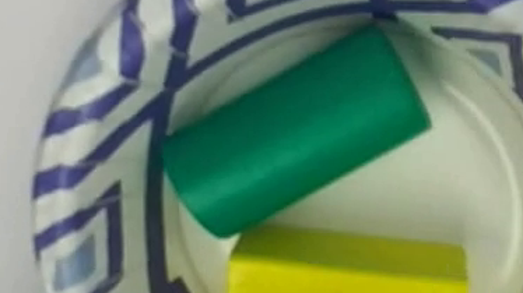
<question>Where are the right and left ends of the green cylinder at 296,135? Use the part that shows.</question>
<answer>408,70 and 182,202</answer>
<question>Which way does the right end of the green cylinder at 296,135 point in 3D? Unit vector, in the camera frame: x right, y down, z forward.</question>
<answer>(0.81, -0.49, -0.31)</answer>
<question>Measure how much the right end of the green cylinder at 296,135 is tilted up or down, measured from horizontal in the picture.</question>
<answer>Up by 30 deg</answer>
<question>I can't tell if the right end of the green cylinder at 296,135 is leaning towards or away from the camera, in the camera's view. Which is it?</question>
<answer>Towards</answer>
